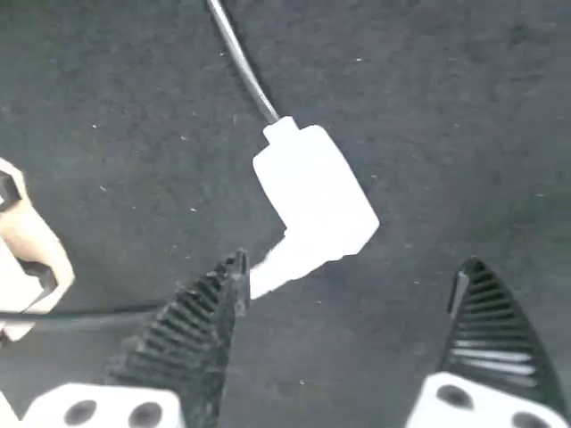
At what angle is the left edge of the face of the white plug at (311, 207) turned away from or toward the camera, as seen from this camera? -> 0 degrees
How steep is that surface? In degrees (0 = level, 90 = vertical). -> 1 degree
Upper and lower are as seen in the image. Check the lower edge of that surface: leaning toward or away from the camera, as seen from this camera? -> away
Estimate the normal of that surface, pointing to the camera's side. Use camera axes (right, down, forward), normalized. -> [-0.06, 0.49, -0.87]
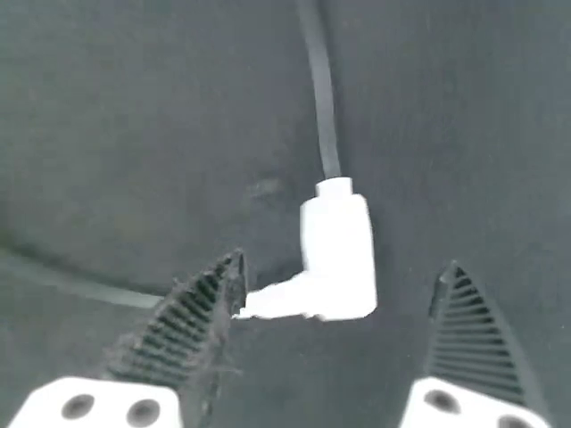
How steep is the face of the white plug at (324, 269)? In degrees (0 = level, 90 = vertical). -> 12 degrees
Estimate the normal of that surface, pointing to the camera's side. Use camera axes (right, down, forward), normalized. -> [-0.05, 0.09, -0.99]
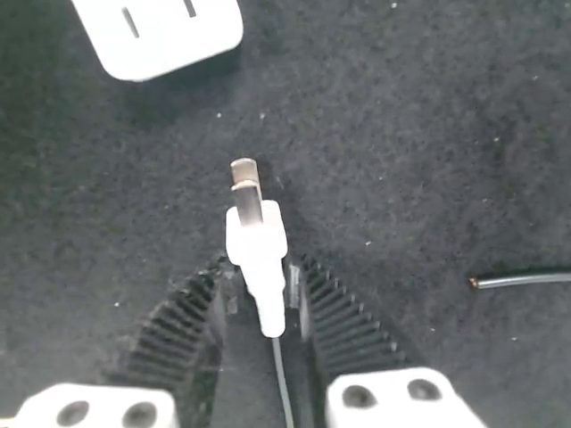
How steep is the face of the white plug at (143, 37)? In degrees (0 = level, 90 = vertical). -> 14 degrees
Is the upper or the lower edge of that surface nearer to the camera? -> upper
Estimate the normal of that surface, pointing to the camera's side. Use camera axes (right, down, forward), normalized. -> [0.09, 0.56, -0.82]
